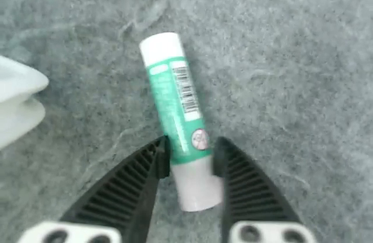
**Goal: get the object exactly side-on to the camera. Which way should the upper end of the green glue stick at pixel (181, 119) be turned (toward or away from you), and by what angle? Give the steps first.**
Ends: upper (157, 33); lower (206, 209)
Axis, lower to upper (right, down, forward): x=-0.27, y=-0.95, z=0.12
Result: Turn it 9 degrees toward me

